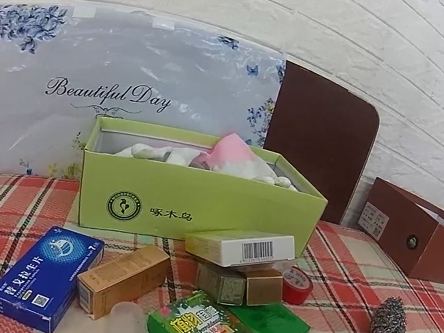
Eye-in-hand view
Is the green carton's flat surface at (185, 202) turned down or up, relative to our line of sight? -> Down.
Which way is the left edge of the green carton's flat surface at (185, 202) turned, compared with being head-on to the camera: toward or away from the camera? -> Toward the camera.
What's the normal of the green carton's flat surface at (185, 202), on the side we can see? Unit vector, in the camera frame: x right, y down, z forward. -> [0.22, 0.38, -0.90]
